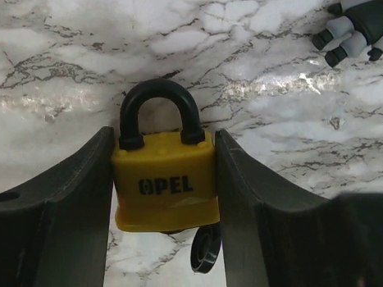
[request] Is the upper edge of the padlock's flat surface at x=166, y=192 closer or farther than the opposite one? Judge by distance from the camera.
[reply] Closer
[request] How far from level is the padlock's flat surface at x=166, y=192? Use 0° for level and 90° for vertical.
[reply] 7°
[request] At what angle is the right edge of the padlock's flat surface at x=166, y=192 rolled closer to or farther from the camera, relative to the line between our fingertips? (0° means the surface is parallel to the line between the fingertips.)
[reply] 2° farther
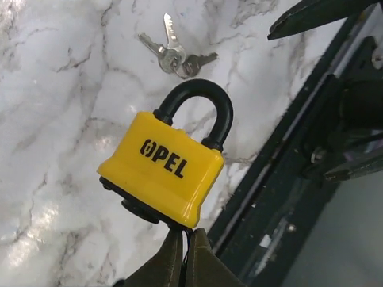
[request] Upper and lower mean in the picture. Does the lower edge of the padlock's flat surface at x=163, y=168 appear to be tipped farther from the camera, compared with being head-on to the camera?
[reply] No
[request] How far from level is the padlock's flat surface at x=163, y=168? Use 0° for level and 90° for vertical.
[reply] 43°
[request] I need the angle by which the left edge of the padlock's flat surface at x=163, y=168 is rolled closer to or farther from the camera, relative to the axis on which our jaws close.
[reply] 2° farther
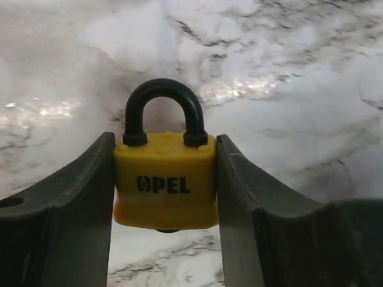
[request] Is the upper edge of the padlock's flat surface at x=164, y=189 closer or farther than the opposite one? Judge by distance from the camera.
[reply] Closer
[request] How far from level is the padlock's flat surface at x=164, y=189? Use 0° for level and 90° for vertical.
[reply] 12°
